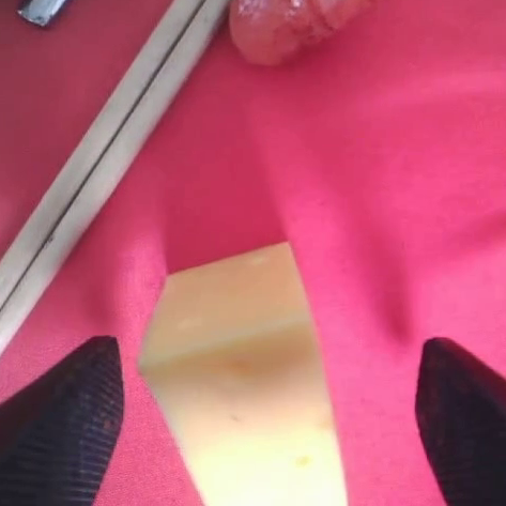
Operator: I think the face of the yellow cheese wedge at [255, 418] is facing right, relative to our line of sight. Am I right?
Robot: Yep
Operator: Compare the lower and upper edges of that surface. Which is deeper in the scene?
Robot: Lower
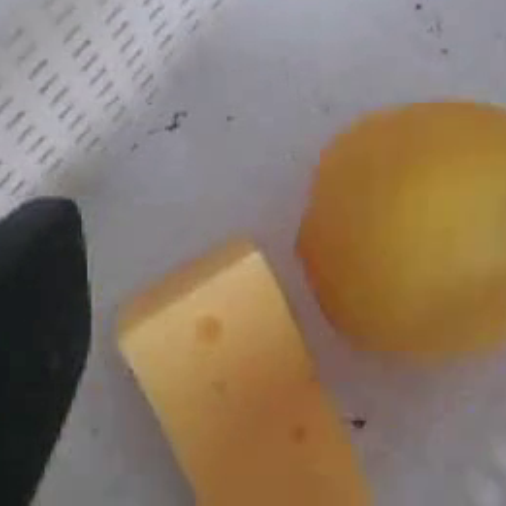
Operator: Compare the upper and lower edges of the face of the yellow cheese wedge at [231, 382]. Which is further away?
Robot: Lower
